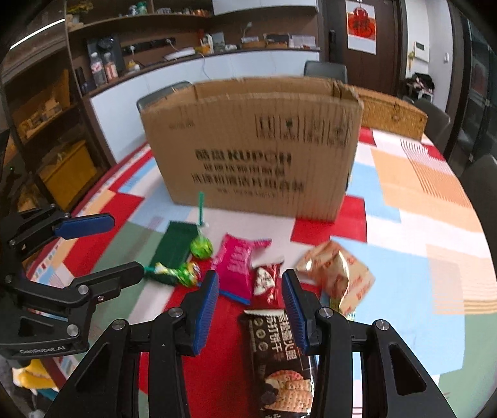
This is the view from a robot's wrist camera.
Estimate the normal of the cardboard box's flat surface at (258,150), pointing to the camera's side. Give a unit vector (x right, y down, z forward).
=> (-0.25, 0.72, -0.65)
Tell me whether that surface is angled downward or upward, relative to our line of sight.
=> down
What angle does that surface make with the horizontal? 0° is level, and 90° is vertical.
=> 89 deg
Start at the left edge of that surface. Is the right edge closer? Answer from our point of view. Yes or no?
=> yes
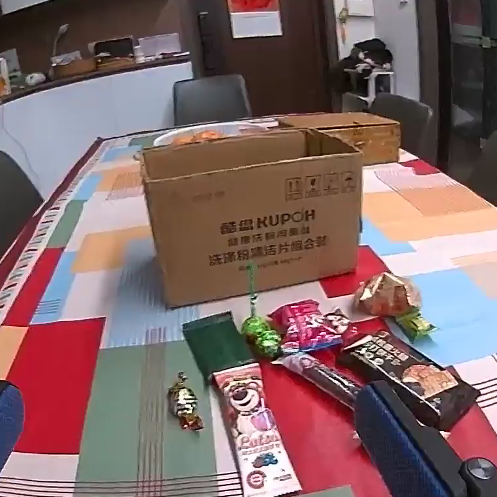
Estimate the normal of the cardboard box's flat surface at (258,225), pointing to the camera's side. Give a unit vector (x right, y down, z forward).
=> (0.25, 0.47, -0.85)
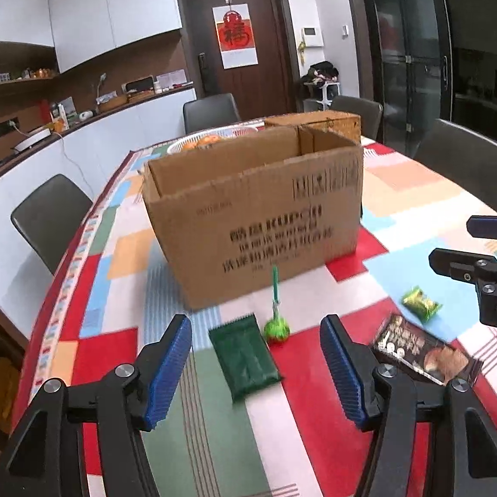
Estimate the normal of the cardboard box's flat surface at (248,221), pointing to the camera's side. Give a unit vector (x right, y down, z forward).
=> (0.31, 0.56, -0.77)
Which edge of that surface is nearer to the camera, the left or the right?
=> left
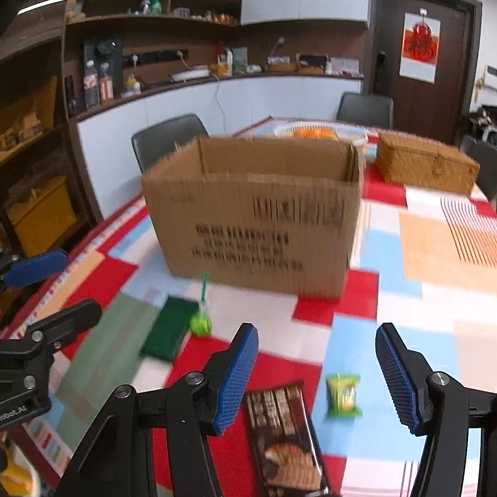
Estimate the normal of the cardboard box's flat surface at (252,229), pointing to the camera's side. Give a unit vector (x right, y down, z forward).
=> (-0.31, 0.64, -0.70)
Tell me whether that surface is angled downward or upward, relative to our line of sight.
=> down
